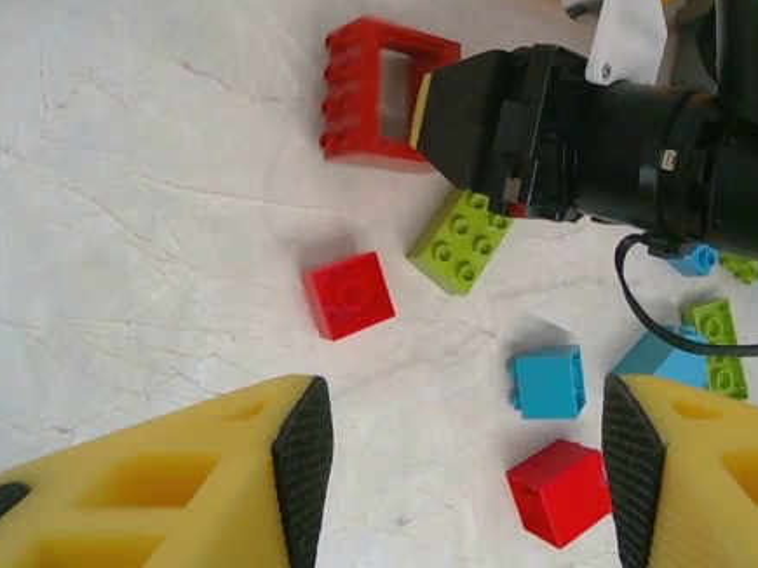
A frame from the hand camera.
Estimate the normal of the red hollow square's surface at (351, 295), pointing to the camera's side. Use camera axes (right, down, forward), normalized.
x=0.40, y=0.04, z=-0.92

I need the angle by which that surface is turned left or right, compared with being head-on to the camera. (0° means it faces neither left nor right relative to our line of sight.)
Right by 21°.

